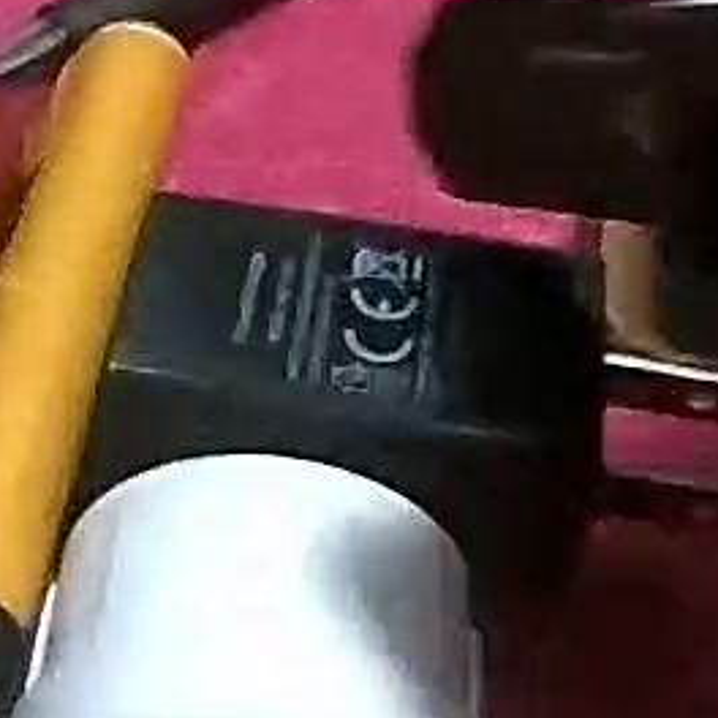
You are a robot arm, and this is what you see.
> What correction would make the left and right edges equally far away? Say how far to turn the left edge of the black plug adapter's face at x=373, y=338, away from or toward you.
turn it away from me by 8 degrees
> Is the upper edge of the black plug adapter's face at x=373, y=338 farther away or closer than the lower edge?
farther away
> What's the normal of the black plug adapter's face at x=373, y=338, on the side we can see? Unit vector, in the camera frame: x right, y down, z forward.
x=0.10, y=-0.63, z=-0.77
